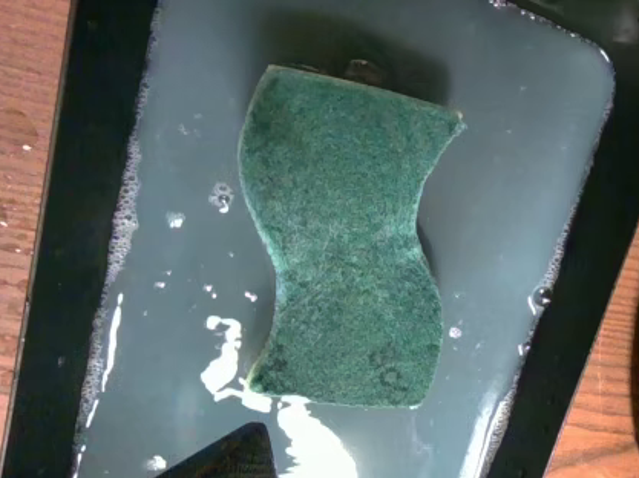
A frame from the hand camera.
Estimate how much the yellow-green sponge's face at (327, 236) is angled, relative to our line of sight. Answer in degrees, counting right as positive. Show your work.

Normal (right, down, forward): (0.00, 0.20, -0.98)
Result: 1

